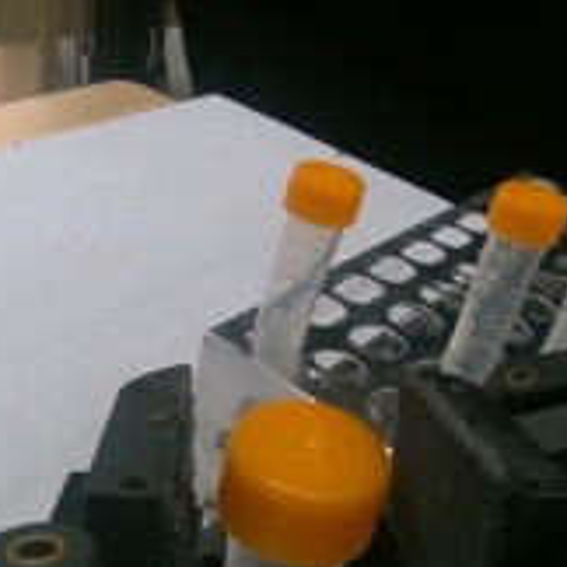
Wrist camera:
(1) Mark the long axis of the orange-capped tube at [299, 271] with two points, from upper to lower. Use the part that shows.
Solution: [335, 164] and [264, 373]
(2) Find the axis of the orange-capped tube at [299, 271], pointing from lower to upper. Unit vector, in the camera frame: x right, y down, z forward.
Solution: [0.27, -0.83, -0.48]
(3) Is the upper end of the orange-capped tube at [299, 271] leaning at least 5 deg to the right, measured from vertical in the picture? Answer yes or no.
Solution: Yes
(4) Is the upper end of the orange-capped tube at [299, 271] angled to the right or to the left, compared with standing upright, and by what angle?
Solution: Right by 4 deg
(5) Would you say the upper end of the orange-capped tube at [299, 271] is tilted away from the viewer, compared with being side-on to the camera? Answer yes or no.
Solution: No
